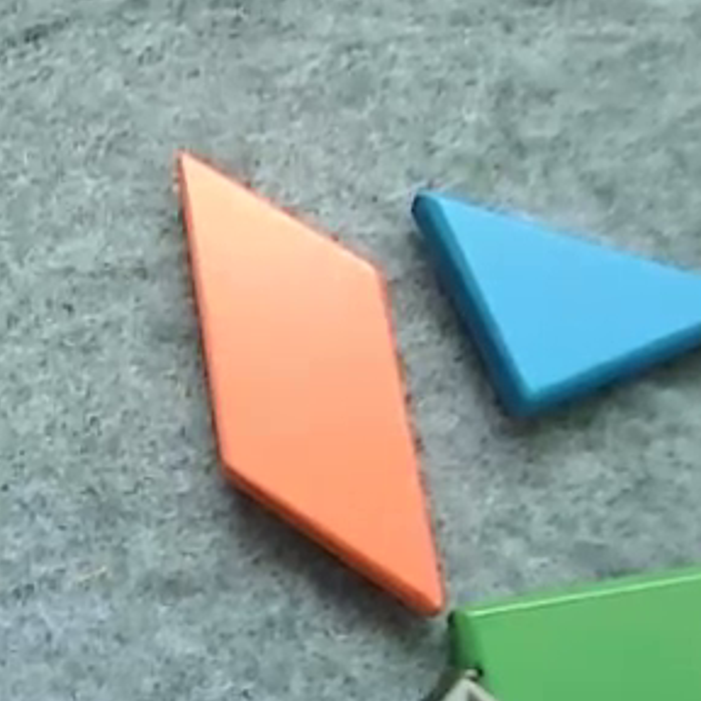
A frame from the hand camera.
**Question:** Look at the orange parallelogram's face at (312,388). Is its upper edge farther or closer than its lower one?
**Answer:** farther

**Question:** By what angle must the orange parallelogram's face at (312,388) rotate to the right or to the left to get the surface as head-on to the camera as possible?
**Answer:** turn it 4 deg left

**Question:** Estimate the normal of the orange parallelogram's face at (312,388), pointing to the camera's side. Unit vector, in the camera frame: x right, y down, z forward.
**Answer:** [0.09, -0.37, -0.92]

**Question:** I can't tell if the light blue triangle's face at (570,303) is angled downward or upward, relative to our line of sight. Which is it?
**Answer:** up

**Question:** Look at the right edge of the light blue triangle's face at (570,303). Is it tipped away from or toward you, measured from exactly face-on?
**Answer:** away

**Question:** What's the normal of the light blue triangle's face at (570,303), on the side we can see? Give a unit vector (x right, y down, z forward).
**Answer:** [0.08, -0.36, -0.93]

